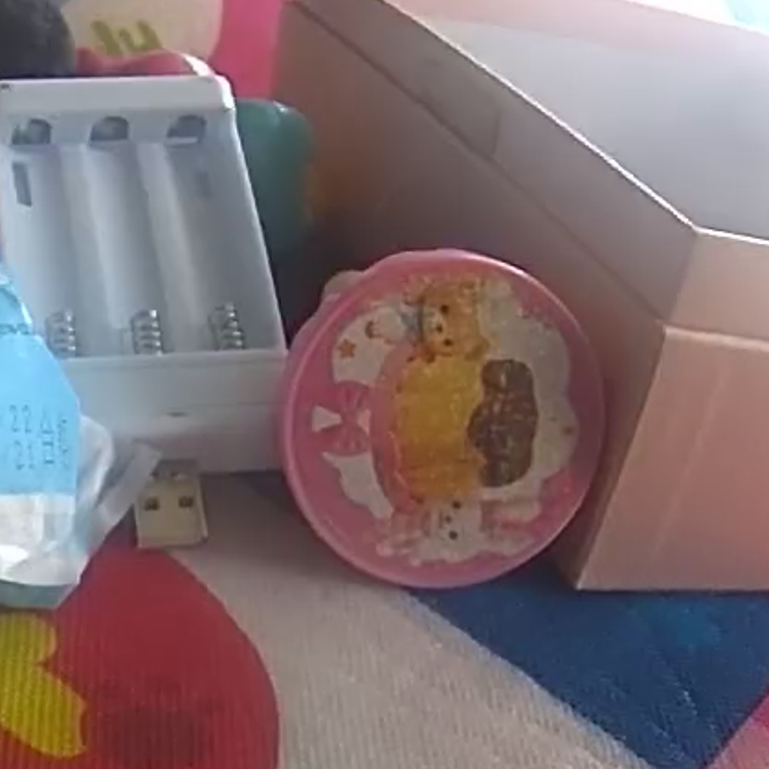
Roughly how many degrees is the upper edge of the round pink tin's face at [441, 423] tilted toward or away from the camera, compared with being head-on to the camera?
toward by 17°
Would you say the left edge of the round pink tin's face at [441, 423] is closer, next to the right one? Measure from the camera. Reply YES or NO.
YES
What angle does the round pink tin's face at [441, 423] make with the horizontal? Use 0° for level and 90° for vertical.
75°
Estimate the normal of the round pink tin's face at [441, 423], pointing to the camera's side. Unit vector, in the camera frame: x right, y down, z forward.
(0.25, 0.25, -0.94)
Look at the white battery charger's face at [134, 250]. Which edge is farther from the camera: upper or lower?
upper
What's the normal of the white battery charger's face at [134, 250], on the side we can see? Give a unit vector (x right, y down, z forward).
(0.26, -0.43, -0.87)
